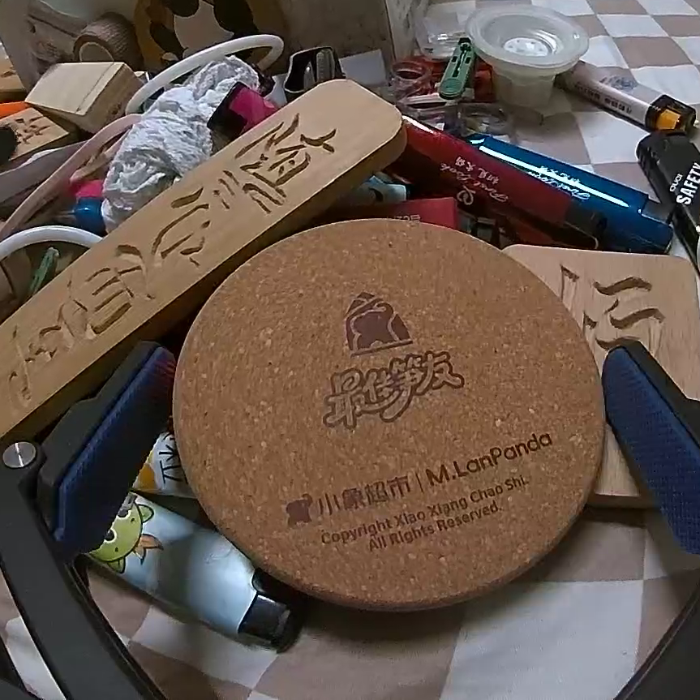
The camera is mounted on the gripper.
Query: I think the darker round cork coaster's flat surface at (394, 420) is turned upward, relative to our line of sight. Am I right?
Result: yes
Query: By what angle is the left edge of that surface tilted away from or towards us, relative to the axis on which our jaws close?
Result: towards by 2 deg
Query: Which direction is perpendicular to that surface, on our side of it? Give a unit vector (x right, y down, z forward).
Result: [-0.03, -0.40, -0.92]
